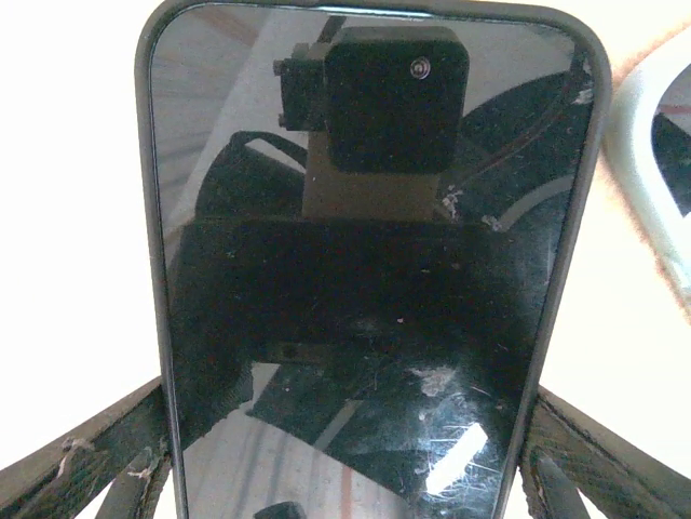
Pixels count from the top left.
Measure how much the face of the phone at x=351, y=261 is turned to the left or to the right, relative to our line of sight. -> Left by 1 degree
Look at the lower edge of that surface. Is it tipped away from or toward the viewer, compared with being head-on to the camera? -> Away
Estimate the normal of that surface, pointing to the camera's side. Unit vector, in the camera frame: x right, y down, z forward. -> (-0.03, 0.32, -0.95)
